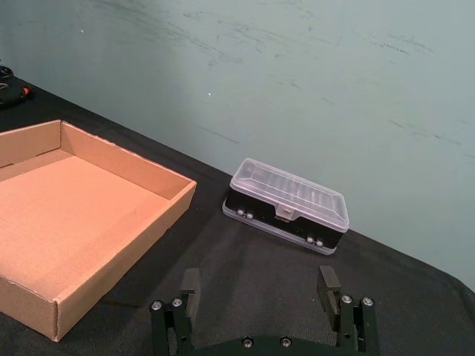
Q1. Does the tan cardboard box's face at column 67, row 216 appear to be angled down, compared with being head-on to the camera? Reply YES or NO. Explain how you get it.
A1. Normal (right, down, forward): [0.31, -0.84, -0.45]
Result: NO

